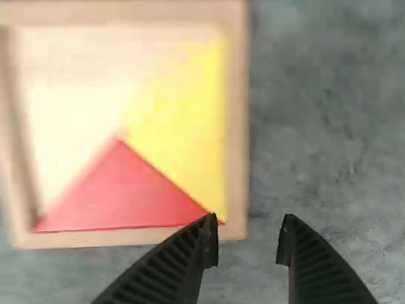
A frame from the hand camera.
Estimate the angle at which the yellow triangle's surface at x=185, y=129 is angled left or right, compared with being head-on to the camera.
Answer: left by 6 deg
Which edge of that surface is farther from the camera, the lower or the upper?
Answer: lower
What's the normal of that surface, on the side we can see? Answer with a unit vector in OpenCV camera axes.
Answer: (-0.06, 0.22, -0.97)
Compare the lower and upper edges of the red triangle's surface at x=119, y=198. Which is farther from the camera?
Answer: lower
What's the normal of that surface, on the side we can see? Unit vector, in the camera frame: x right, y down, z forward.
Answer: (-0.07, 0.22, -0.97)
